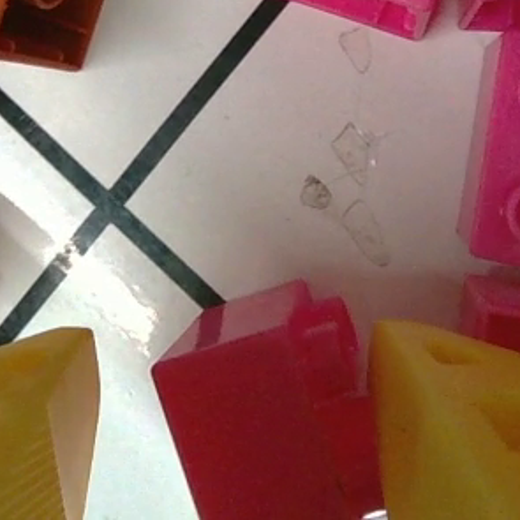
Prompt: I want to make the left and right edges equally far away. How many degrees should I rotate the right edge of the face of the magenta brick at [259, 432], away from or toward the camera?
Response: Turn it 8 degrees away from the camera.

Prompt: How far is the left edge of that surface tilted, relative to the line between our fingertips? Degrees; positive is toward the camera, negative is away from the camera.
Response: -10

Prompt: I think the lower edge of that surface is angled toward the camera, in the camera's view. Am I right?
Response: No.

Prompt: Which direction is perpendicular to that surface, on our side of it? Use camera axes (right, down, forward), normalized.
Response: (-0.12, 0.18, -0.98)

